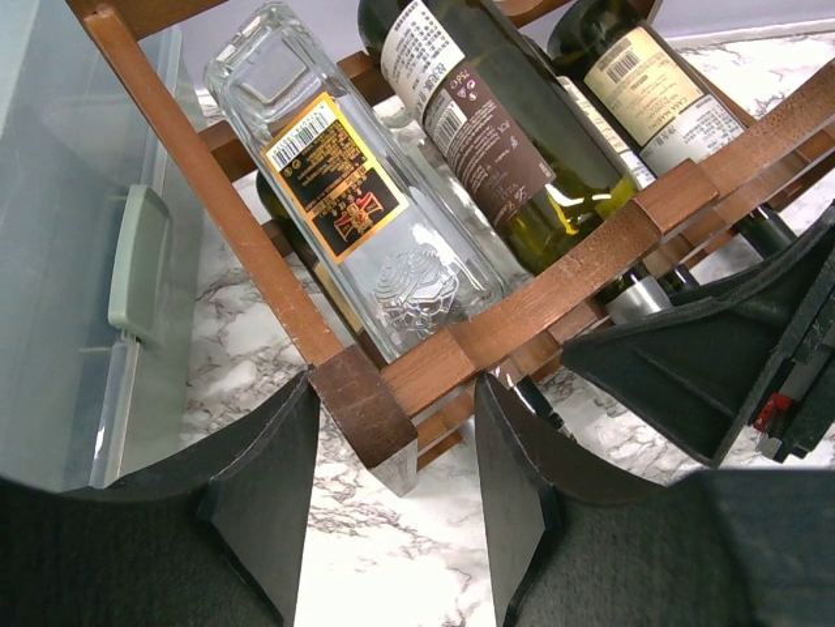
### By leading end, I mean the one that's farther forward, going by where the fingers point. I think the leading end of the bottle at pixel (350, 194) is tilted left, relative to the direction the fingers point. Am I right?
yes

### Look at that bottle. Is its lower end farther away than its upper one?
no

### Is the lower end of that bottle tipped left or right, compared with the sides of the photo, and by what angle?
right by 34°

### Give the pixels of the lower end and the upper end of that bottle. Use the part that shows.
(447, 335) and (235, 26)

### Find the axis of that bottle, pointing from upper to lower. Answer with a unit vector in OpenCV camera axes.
x=0.55, y=0.81, z=-0.19

